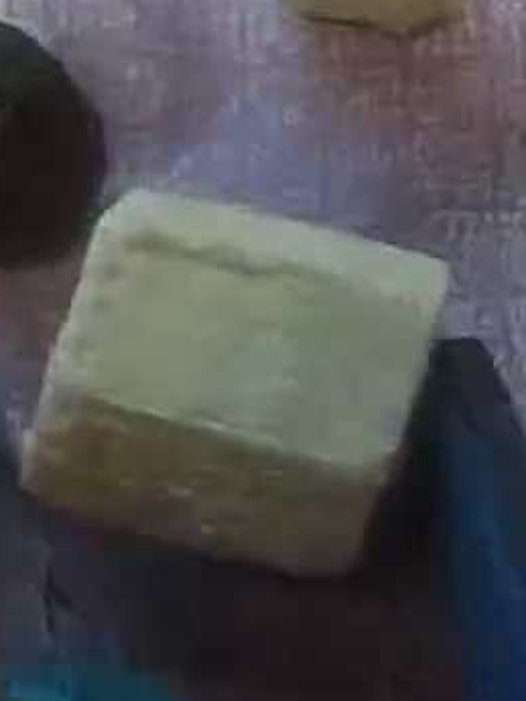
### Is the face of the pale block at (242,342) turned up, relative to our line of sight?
yes

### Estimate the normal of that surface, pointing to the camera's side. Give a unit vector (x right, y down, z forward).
(0.16, -0.27, -0.95)

